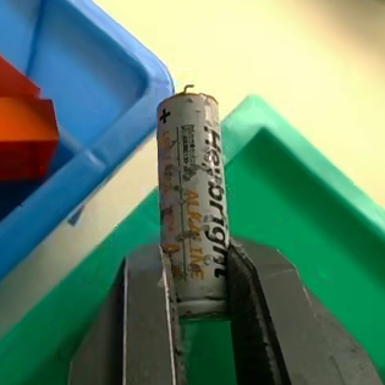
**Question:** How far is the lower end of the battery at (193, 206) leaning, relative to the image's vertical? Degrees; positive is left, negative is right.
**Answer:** -3

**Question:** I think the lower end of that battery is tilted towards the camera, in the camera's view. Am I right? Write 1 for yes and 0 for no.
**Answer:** 1

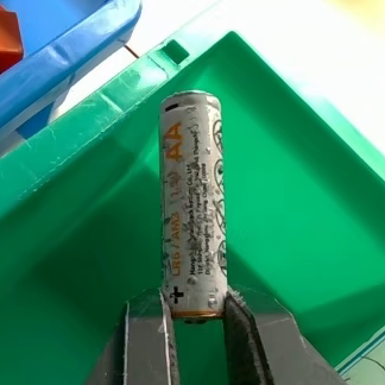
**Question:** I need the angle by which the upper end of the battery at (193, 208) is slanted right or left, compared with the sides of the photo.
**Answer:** left by 3°

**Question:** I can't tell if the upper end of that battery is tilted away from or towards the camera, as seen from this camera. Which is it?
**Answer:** away from the camera

